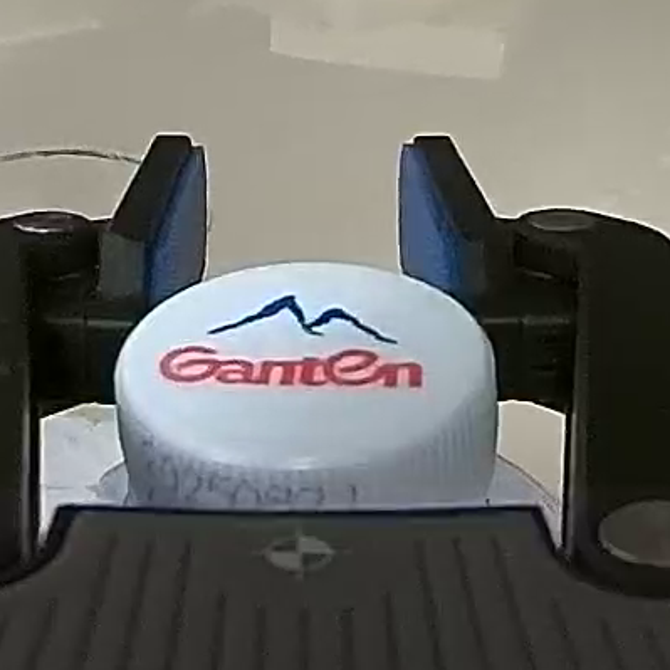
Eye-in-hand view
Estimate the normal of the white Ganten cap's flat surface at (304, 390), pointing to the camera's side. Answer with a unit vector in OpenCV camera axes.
(-0.01, -0.80, -0.60)
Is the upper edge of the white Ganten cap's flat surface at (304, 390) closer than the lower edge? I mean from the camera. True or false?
False.
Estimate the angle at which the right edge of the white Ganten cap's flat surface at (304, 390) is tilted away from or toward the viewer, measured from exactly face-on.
Toward by 2 degrees.
